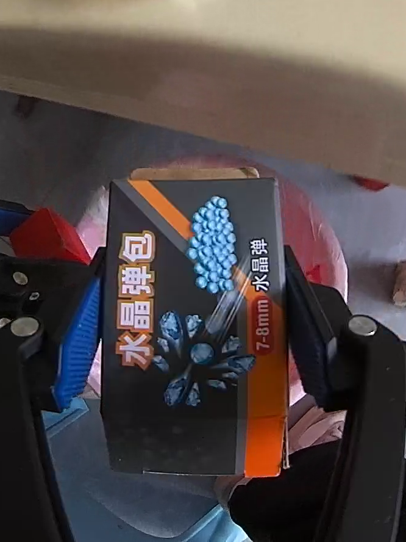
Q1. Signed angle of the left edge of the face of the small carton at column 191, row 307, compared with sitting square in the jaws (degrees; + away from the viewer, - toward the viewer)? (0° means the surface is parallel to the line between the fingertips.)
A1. 4

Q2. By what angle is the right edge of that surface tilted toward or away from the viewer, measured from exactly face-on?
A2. toward the viewer by 4°

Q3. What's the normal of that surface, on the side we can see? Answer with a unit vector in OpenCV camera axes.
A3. x=-0.04, y=-0.15, z=-0.99

